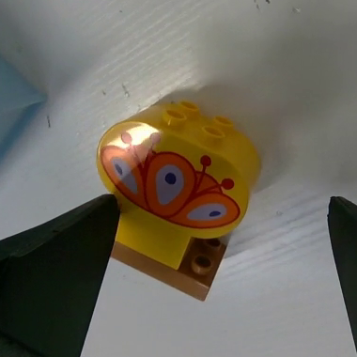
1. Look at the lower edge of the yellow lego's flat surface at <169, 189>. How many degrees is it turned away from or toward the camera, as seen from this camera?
away by 26 degrees
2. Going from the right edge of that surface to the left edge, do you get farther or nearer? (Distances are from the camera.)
farther
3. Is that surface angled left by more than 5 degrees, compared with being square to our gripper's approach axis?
yes
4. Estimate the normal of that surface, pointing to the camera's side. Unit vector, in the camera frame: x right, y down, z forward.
[-0.35, 0.39, -0.86]
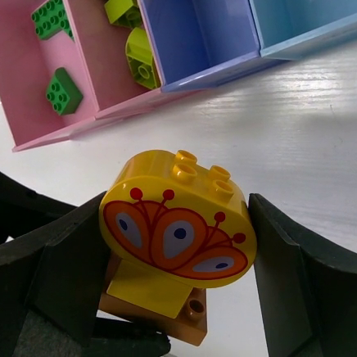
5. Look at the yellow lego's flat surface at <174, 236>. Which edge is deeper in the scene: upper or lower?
lower
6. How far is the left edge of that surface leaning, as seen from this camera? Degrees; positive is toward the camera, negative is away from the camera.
-8
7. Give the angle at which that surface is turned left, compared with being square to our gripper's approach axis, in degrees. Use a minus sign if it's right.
3
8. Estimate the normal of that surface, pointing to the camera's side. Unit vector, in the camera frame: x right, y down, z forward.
[-0.11, 0.44, -0.89]
